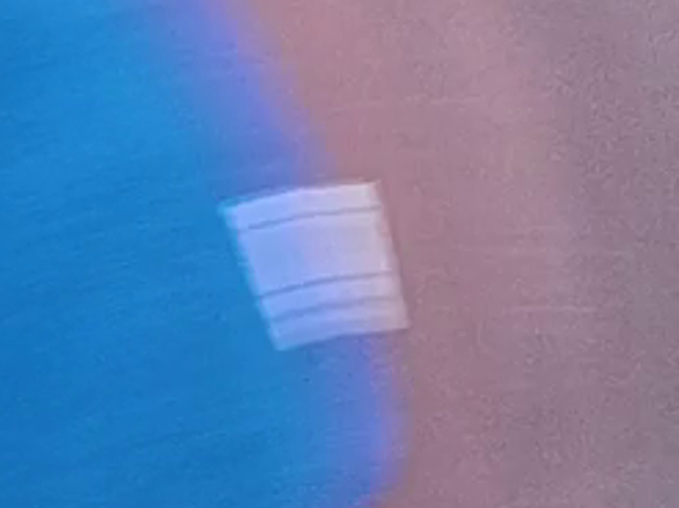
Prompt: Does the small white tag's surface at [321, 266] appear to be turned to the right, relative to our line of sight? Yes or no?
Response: yes

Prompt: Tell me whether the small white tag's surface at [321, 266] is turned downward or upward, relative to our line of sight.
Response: downward

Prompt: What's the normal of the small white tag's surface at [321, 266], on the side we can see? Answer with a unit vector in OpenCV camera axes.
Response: (0.46, 0.12, -0.88)

